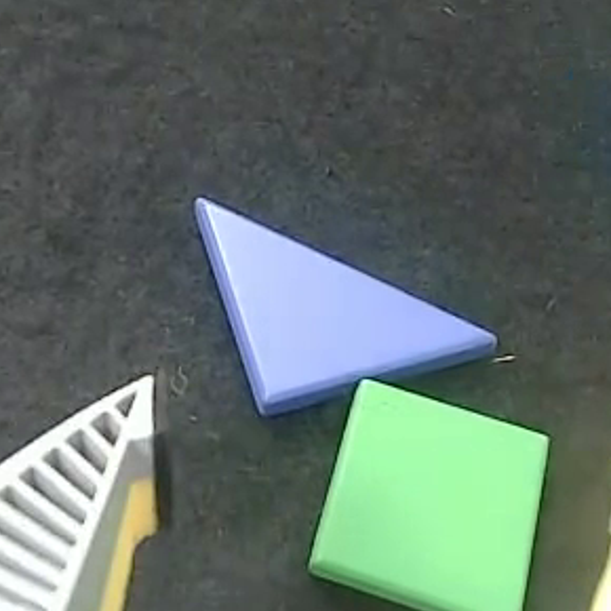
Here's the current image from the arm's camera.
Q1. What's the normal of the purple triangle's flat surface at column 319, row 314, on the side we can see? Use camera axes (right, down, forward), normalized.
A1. [0.09, -0.41, -0.91]

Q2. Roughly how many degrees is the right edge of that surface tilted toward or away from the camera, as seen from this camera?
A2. away from the camera by 6°

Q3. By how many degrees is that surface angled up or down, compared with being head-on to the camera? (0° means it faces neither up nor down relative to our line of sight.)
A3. up by 24°

